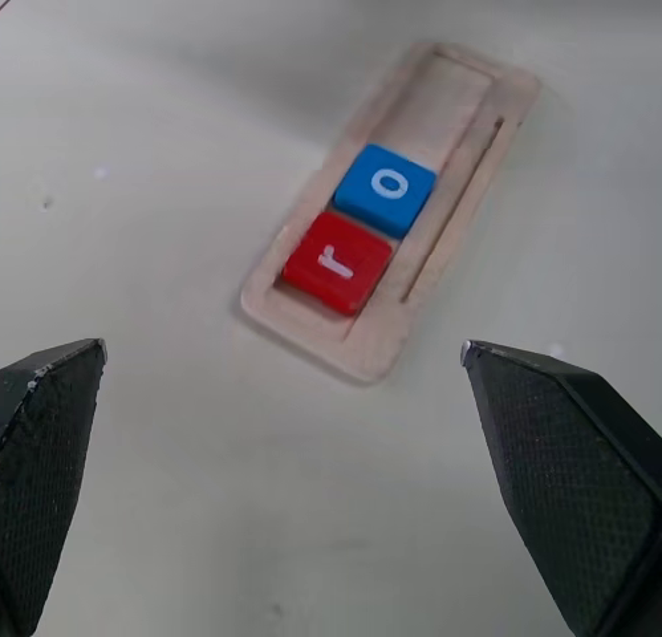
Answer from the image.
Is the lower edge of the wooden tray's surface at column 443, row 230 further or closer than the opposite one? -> closer
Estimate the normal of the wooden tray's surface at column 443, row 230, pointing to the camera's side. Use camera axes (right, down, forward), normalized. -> [0.16, -0.40, -0.90]
